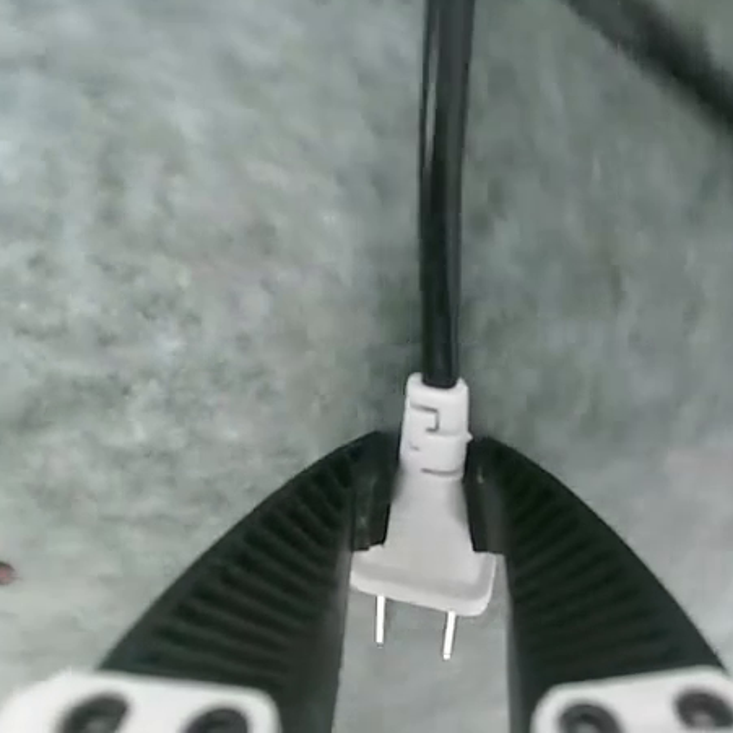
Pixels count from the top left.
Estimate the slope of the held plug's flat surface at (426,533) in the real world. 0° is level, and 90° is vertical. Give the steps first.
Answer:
Normal (right, down, forward): x=-0.17, y=0.35, z=-0.92
Up: x=-0.22, y=0.53, z=-0.82
Result: 12 degrees
